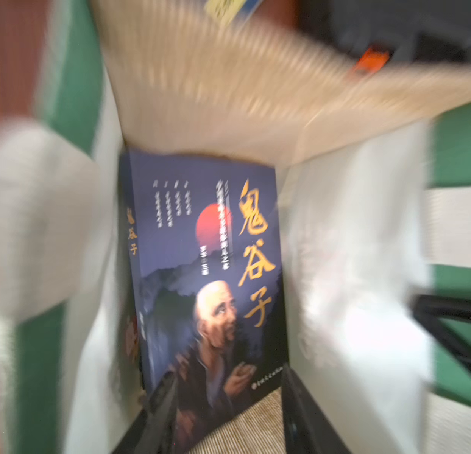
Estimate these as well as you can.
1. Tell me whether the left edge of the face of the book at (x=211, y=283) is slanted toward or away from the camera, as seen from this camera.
toward
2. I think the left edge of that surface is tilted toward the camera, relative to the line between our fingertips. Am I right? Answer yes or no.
yes
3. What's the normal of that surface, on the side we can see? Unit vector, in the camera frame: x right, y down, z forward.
x=0.66, y=-0.03, z=-0.75
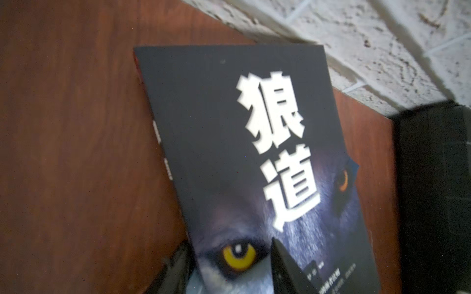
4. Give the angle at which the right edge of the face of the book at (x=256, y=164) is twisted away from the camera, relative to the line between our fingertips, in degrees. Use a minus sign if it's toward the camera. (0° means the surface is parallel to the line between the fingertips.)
28
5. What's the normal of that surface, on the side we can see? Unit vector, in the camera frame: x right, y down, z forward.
x=0.48, y=-0.13, z=-0.87
